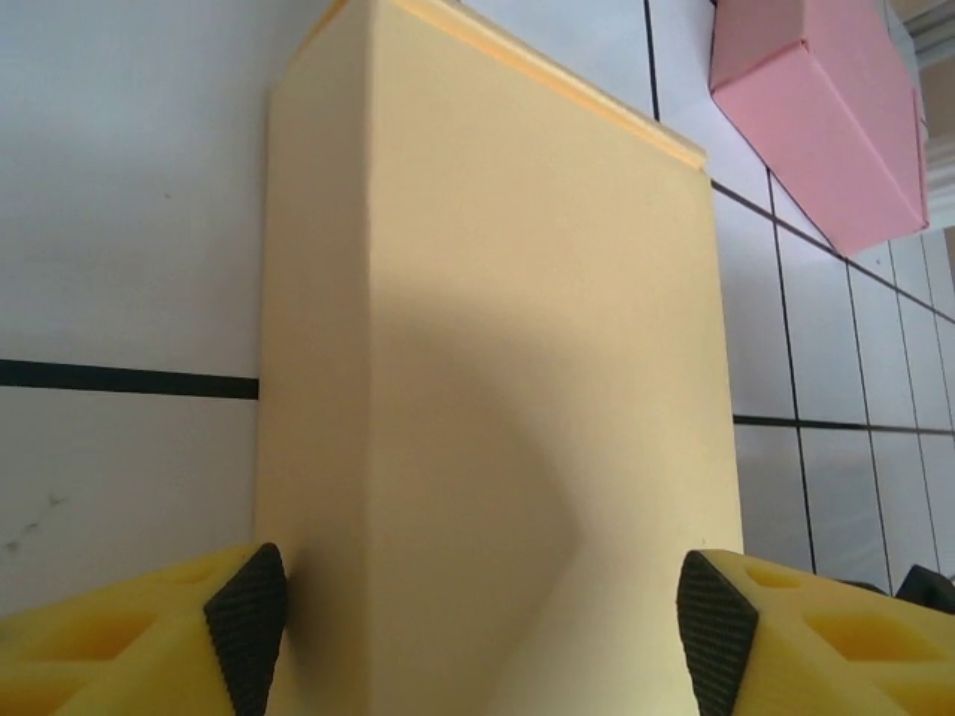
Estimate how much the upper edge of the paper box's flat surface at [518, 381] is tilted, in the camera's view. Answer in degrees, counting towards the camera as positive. -9
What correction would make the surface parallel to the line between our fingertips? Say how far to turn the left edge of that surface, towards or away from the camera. turn it away from the camera by 40 degrees
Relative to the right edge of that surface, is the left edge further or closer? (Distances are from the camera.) closer
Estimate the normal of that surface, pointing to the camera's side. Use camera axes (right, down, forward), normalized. [0.64, -0.14, -0.76]
